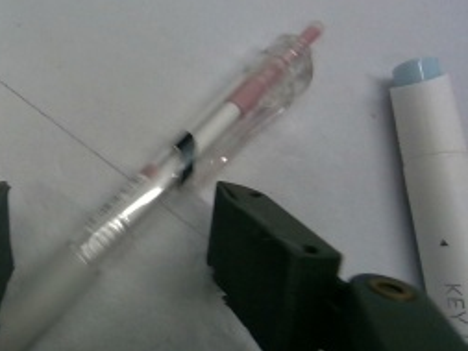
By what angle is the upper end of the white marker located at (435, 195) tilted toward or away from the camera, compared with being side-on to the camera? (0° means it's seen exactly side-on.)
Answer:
10° away from the camera.
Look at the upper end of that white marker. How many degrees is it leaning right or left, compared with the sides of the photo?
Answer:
7° left.
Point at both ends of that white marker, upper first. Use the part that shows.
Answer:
(420, 58) and (453, 339)
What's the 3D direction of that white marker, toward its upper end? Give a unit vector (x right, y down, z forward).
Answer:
[-0.02, -0.97, 0.22]
